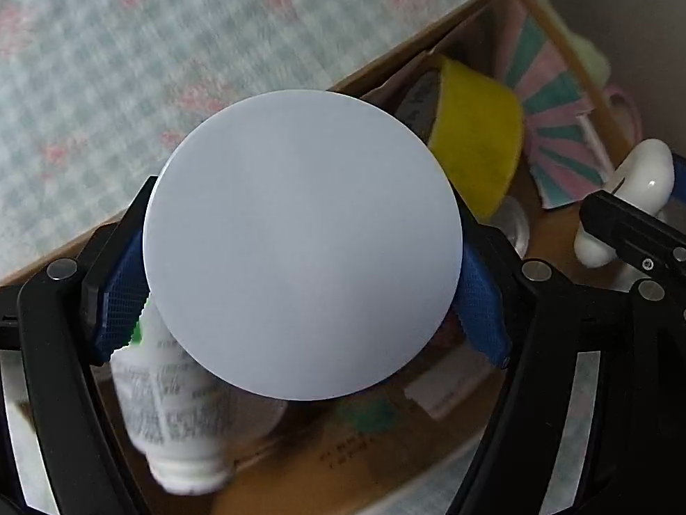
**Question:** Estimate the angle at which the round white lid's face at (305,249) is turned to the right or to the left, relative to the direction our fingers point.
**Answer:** 8° right

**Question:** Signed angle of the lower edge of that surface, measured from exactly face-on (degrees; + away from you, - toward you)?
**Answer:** 1

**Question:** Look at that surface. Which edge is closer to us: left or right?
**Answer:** left

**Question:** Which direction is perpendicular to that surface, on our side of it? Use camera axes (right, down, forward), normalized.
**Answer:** (0.22, 0.04, -0.97)

